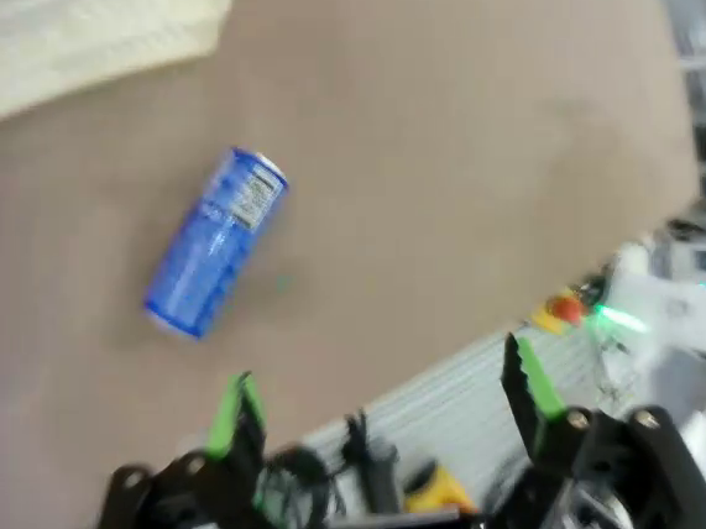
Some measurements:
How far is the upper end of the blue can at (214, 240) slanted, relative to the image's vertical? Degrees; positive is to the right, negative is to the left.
29
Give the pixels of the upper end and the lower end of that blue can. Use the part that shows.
(264, 156) and (168, 327)
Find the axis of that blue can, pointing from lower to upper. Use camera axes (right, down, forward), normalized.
x=0.48, y=-0.87, z=0.09
